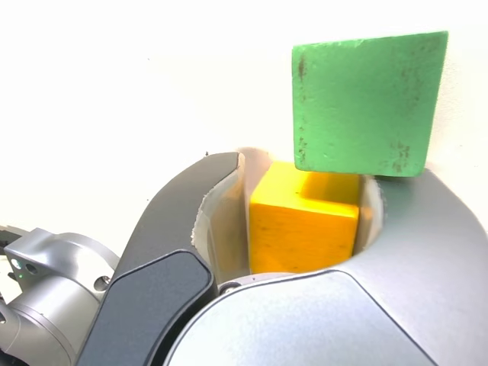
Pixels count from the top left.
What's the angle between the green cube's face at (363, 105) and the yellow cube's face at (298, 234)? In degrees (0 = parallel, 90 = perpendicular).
2 degrees.

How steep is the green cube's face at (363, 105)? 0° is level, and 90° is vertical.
4 degrees.

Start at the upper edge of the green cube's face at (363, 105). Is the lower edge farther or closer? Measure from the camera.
Farther.

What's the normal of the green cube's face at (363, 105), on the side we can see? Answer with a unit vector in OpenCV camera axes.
(-0.34, 0.38, -0.86)

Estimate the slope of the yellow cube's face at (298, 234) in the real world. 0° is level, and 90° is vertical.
3 degrees.

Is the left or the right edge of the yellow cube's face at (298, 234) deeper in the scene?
The left edge.

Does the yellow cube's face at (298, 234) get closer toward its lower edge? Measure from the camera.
No.

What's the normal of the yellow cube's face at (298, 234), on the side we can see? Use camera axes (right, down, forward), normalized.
(-0.31, 0.40, -0.86)

